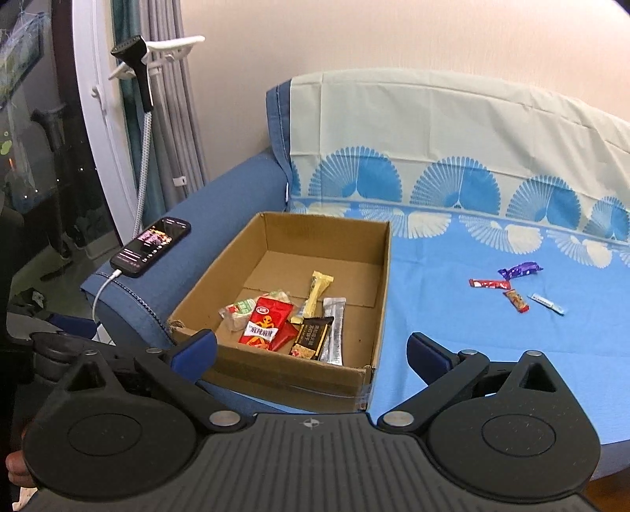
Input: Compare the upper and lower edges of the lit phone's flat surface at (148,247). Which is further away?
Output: Upper
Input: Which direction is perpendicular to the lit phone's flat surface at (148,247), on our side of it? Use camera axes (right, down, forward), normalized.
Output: x=0.12, y=-0.78, z=-0.61
